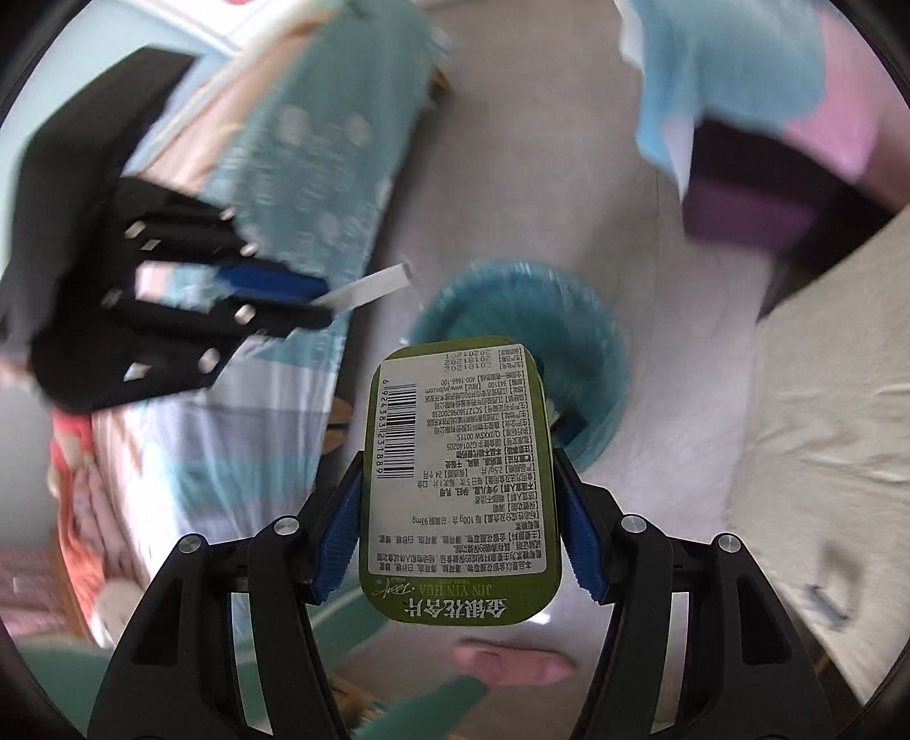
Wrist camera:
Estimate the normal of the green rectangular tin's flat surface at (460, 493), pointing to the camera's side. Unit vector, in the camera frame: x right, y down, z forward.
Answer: (-0.17, -0.51, -0.84)
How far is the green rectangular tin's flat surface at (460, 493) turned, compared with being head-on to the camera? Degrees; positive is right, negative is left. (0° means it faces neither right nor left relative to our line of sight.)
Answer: -9
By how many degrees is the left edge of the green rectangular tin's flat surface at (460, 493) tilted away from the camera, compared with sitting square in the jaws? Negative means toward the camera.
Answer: 9
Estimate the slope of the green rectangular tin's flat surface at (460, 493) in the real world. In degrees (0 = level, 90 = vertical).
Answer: 29°
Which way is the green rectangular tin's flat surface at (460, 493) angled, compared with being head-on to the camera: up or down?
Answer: Up
